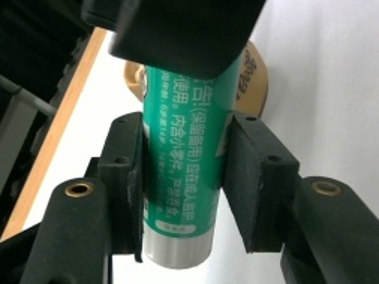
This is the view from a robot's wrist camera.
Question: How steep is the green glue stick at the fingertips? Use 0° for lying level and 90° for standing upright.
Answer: 39°

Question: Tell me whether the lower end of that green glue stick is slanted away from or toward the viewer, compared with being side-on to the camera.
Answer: Away

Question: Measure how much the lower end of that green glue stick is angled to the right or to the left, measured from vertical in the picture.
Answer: 6° left

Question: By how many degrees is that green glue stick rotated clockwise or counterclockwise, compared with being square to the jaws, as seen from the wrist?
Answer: 3° CW

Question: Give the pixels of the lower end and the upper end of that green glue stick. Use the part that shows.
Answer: (173,268) and (194,57)

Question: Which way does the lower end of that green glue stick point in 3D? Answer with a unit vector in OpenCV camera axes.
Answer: (-0.10, 0.92, 0.38)

